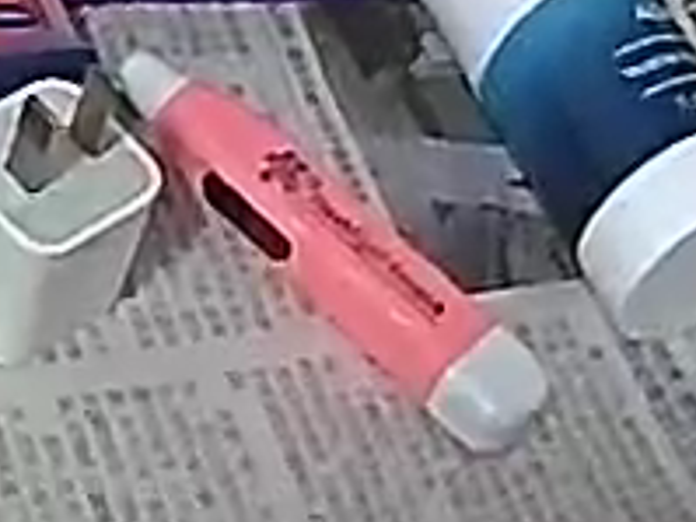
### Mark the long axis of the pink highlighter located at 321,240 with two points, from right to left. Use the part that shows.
523,435 and 114,48

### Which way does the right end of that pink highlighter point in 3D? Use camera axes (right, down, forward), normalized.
x=0.72, y=0.65, z=-0.25

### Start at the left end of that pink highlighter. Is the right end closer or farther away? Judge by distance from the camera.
Closer.

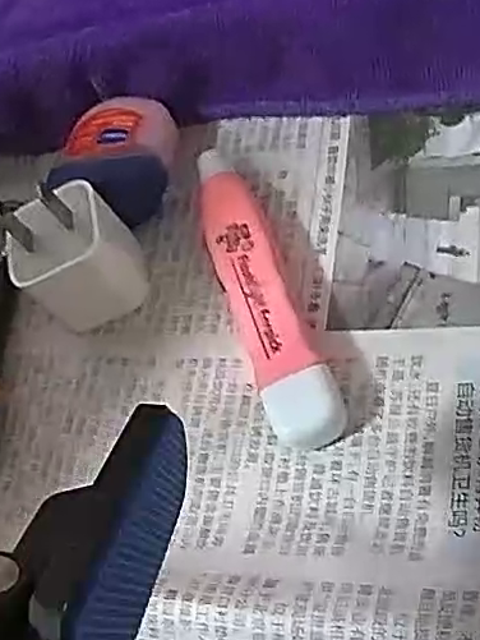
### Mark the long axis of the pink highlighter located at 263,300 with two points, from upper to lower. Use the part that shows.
210,150 and 320,448

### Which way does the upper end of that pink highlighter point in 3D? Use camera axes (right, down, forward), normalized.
x=-0.27, y=-0.80, z=0.54

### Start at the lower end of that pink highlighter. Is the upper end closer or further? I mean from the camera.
Further.

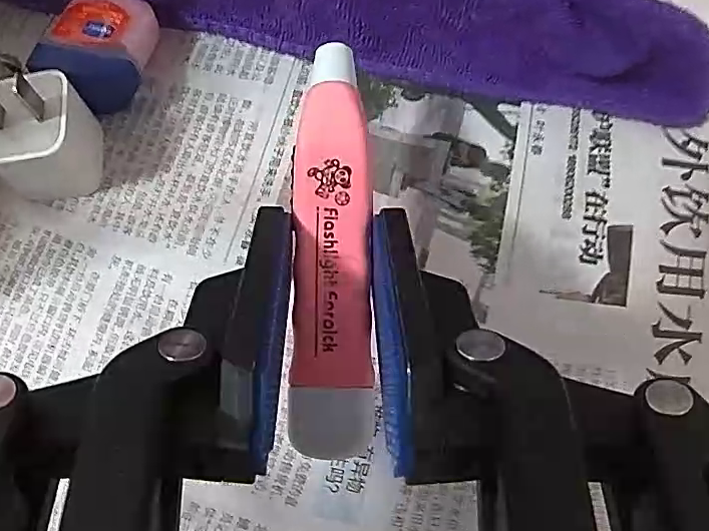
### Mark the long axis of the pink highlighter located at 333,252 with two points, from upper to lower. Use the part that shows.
332,43 and 333,459

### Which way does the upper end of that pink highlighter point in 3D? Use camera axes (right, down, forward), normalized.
x=-0.02, y=-0.96, z=0.29

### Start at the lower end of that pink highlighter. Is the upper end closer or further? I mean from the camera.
Further.

